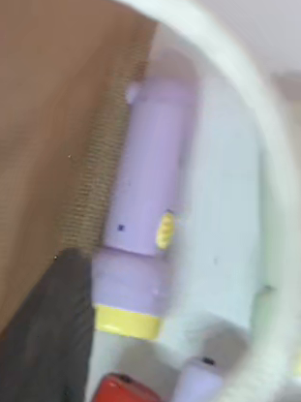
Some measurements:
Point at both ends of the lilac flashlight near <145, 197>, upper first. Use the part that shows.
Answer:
<167, 77> and <119, 336>
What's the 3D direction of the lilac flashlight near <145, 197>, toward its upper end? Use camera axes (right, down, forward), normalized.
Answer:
x=0.17, y=-0.97, z=0.15
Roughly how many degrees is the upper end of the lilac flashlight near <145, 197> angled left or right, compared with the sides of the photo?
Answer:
10 deg right
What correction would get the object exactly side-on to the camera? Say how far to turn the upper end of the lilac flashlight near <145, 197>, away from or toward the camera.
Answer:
Turn it 9 deg toward the camera
